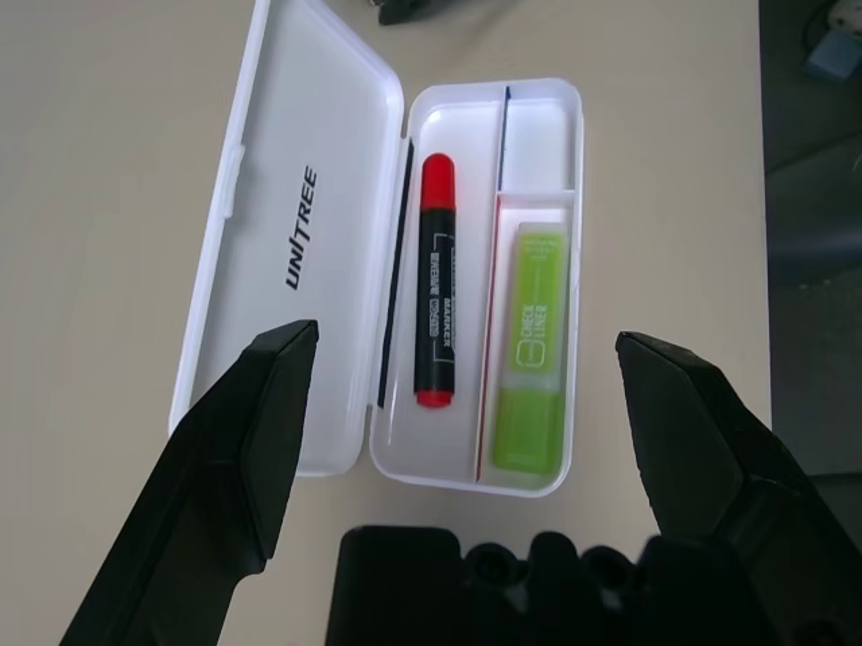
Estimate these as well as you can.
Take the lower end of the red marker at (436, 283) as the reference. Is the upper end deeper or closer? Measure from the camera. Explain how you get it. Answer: Ends: upper (441, 154); lower (432, 408)
Axis, lower to upper (right, down, forward): (0.04, -0.96, 0.26)
Result: deeper
